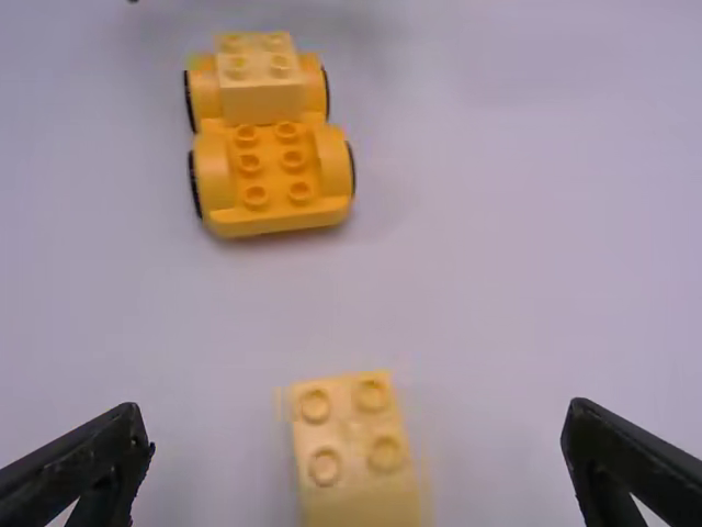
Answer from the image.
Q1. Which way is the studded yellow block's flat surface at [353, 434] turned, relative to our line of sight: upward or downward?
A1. up

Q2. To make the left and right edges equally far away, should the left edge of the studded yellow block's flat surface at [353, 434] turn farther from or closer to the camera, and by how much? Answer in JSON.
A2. {"turn": "farther", "degrees": 7}

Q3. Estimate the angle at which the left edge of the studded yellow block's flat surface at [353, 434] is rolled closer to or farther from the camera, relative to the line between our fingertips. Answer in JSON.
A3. {"direction": "closer", "degrees": 7}

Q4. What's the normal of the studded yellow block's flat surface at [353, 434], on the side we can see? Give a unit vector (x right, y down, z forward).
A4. [0.11, -0.51, -0.85]

